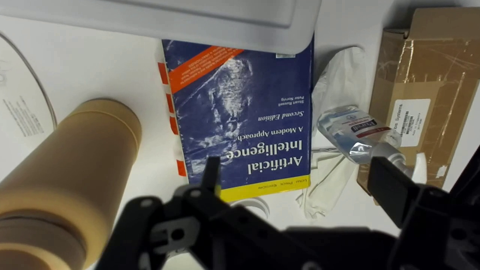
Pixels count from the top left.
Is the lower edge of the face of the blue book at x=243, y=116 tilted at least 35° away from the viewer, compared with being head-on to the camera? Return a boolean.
false

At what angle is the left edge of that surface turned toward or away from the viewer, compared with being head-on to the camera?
13° toward the viewer

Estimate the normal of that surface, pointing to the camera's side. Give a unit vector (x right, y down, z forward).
[0.19, 0.40, -0.90]

